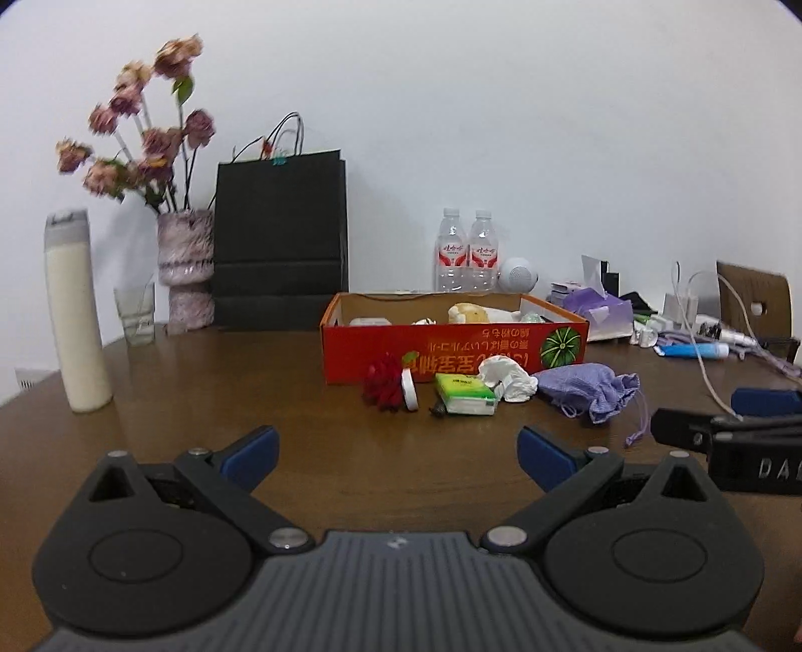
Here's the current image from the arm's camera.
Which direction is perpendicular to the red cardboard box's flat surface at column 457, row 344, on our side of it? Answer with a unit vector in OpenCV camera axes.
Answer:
(0.08, 0.28, -0.96)
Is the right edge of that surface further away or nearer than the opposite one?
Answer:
further away
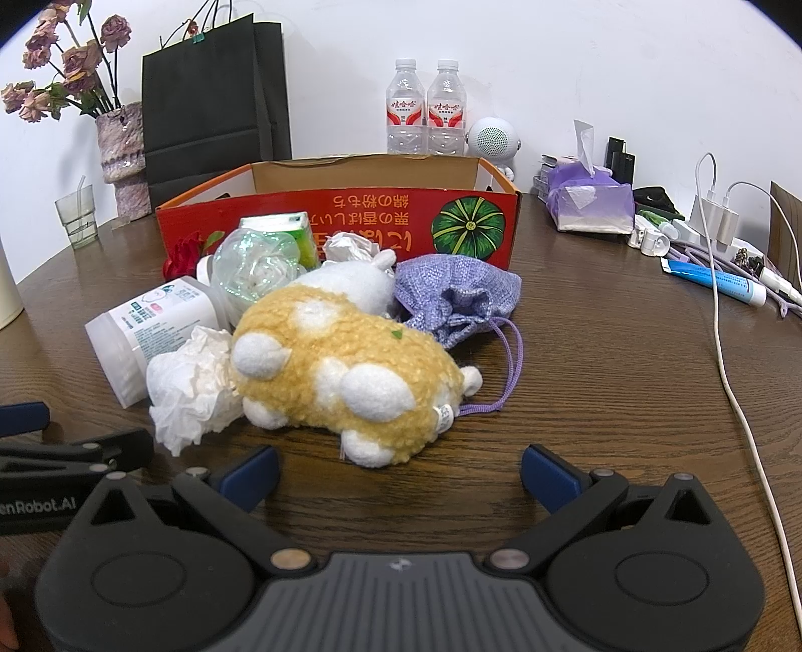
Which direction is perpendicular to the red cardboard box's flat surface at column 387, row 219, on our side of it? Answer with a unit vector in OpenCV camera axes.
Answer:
(-0.06, 0.58, -0.81)
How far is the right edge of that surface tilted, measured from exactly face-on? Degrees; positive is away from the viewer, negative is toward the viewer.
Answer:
-6
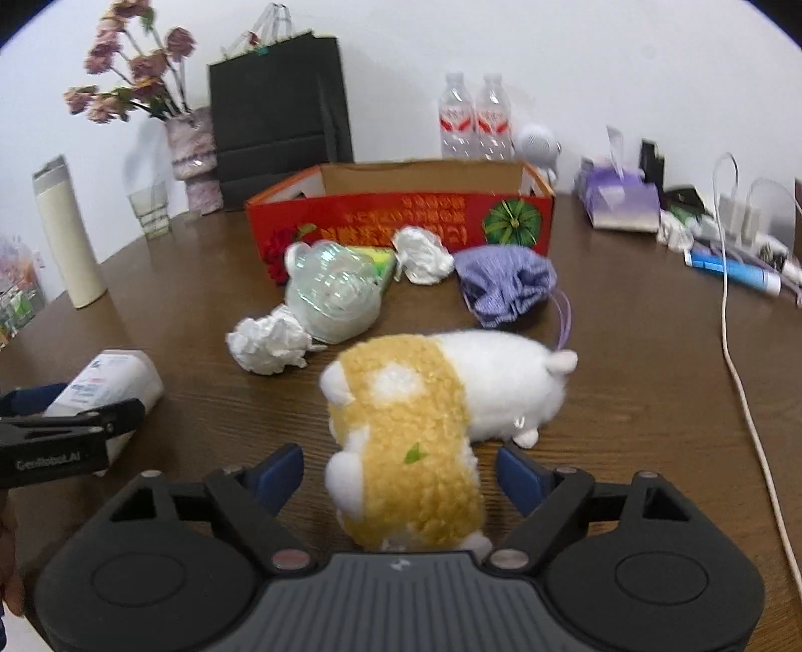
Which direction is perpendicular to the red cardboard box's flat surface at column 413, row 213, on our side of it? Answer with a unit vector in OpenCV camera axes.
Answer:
(-0.18, 0.58, -0.80)
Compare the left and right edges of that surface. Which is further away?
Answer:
the left edge
